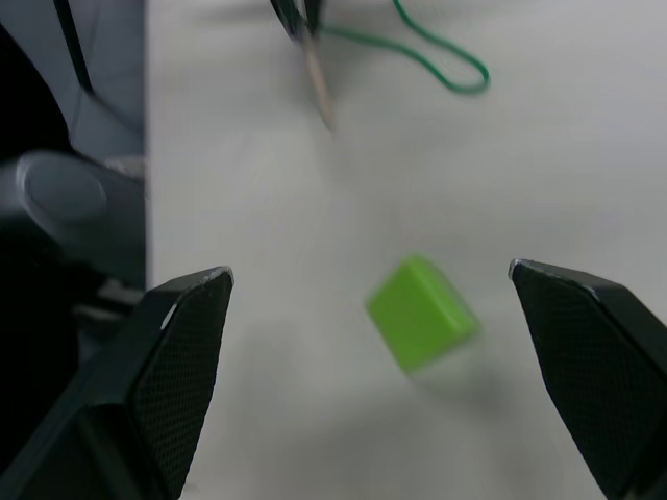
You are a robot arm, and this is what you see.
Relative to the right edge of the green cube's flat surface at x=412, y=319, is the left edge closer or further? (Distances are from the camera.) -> further
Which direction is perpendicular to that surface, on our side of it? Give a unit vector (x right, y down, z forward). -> [-0.82, 0.03, -0.57]
